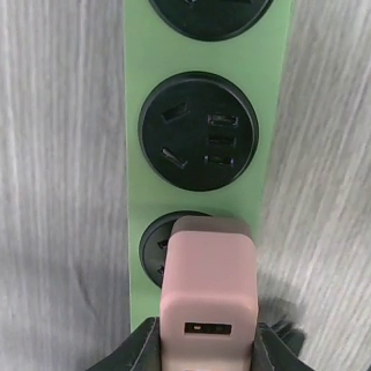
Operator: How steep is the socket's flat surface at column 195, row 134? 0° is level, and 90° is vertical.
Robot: 5°
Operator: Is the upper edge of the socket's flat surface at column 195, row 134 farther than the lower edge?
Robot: nope
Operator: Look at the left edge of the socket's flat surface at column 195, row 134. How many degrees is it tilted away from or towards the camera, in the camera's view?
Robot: 7° away
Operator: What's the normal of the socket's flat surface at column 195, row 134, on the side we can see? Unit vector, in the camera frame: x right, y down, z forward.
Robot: [-0.13, 0.42, -0.90]
